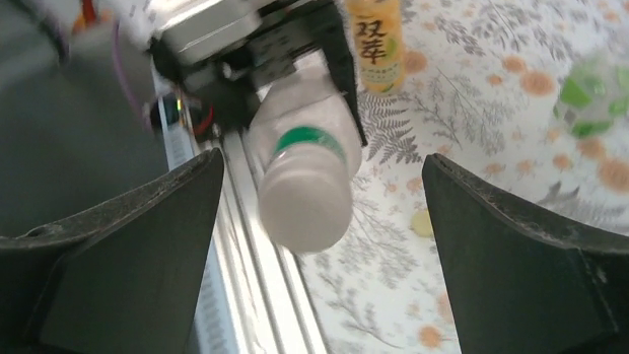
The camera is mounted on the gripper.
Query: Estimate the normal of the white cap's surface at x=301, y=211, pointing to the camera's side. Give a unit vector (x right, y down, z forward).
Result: [-0.06, 0.39, -0.92]
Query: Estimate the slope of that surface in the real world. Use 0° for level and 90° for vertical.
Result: 48 deg
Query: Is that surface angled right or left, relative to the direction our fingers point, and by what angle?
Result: left by 2 deg
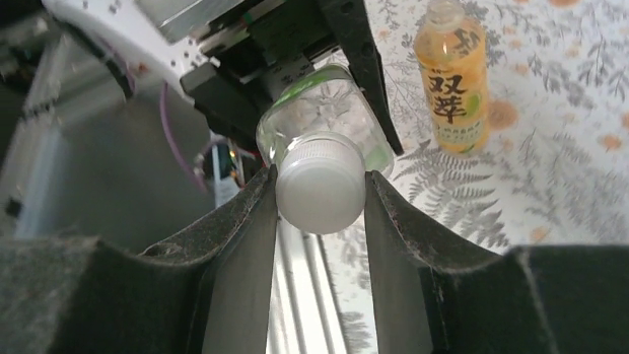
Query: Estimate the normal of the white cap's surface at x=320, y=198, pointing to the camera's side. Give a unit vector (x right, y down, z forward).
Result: [-0.03, 0.49, -0.87]
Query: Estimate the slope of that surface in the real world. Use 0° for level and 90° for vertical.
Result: 60 deg
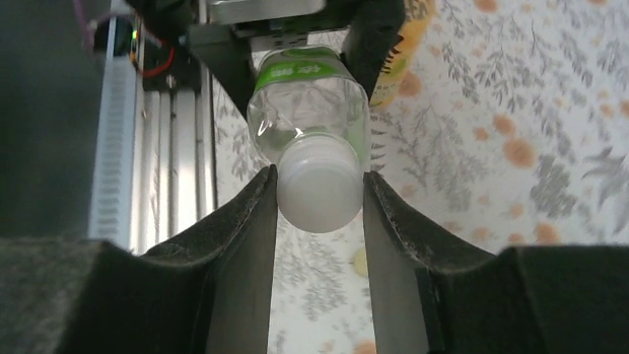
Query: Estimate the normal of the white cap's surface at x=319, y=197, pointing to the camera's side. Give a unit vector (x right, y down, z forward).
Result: [0.08, 0.47, -0.88]
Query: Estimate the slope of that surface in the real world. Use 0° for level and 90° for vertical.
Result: 49 deg
